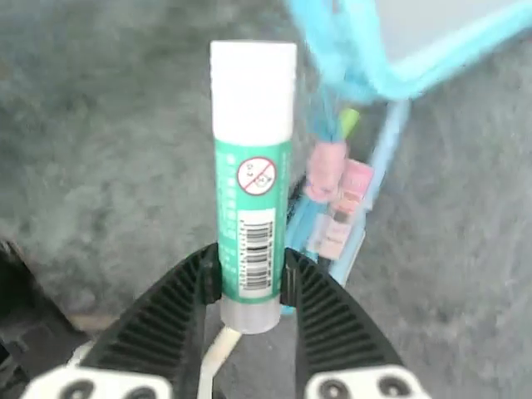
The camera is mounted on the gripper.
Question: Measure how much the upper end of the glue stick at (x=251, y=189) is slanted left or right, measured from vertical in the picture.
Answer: 0°.

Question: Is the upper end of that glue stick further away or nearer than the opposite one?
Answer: Nearer.

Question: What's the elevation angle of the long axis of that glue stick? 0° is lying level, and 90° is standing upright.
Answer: 21°.

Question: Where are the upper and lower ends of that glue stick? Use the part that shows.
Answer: (x=252, y=41) and (x=250, y=333)

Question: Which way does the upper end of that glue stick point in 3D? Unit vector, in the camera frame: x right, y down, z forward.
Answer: [0.02, -0.85, -0.53]

